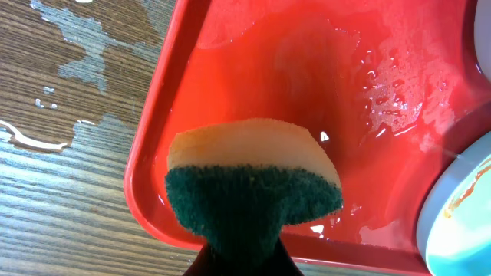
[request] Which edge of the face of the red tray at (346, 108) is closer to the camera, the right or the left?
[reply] left
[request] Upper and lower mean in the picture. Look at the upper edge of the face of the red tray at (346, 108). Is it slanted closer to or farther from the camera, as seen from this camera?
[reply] closer
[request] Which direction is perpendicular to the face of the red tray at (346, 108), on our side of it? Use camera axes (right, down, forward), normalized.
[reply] (0.23, 0.39, -0.89)
